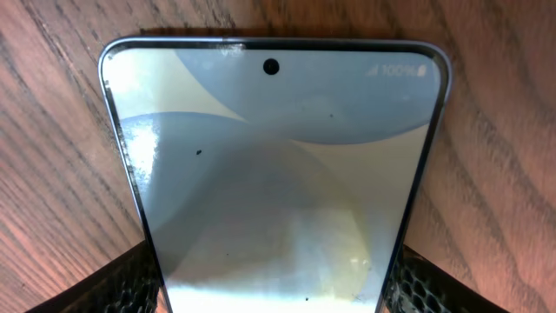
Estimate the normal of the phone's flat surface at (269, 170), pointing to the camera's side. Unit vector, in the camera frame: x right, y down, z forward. x=-0.02, y=0.42, z=-0.91
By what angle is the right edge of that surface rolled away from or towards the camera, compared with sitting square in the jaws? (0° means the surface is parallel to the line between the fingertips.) towards the camera by 1°
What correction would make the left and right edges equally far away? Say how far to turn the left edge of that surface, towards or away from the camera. turn it towards the camera by 3°
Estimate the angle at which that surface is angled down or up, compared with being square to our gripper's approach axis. up by 1°
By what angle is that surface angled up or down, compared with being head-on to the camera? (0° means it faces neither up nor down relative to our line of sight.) down by 28°
